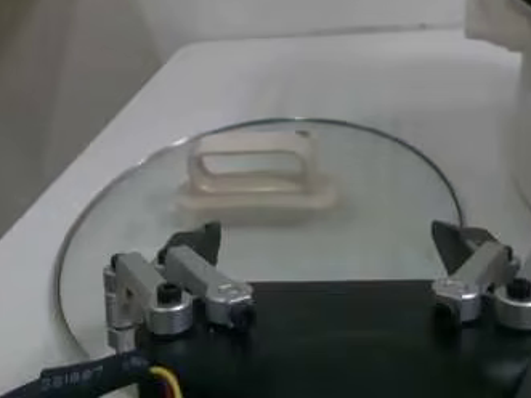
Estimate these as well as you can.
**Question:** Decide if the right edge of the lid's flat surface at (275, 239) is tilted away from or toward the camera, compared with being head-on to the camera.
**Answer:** toward

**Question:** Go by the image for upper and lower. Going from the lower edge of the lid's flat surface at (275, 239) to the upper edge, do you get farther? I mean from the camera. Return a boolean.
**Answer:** true

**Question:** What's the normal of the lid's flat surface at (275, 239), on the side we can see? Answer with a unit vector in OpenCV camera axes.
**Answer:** (-0.16, -0.78, -0.60)

